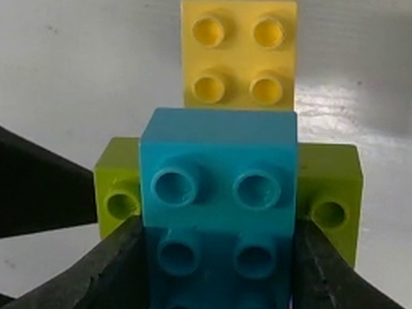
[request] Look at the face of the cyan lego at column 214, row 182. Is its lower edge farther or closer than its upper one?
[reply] Farther.
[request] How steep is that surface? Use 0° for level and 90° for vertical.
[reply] 21°.
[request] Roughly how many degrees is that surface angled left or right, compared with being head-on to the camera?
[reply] 5° left.
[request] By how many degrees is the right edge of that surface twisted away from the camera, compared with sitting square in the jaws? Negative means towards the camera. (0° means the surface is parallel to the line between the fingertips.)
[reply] -2
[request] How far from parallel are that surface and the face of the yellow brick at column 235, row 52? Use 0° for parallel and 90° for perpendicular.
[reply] 3°.
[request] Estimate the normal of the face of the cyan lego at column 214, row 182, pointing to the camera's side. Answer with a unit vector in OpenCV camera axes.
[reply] (-0.10, 0.35, -0.93)
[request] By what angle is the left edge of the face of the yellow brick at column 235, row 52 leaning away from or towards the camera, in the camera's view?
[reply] 3° away.
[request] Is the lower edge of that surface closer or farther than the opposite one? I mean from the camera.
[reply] Farther.
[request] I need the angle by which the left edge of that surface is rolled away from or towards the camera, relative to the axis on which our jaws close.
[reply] 1° away.
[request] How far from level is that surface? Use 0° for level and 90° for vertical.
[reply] 22°.
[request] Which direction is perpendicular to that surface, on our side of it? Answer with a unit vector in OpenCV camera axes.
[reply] (-0.09, 0.40, -0.91)
